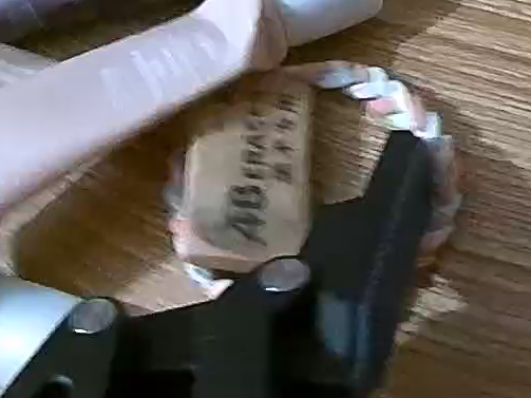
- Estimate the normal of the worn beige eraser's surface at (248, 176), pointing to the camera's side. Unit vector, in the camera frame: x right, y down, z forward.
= [0.01, -0.41, -0.91]
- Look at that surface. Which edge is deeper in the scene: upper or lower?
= The upper edge
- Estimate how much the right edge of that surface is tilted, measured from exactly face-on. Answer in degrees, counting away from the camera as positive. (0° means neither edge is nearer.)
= -1
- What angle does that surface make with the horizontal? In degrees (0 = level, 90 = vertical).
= 17 degrees
